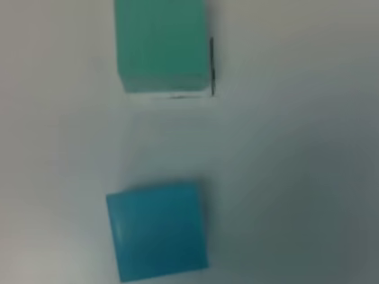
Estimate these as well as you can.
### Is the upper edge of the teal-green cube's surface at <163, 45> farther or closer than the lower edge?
farther

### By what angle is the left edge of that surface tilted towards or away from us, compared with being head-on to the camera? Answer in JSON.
{"direction": "none", "degrees": 0}

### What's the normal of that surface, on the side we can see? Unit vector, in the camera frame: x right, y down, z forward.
x=0.04, y=-0.17, z=-0.98

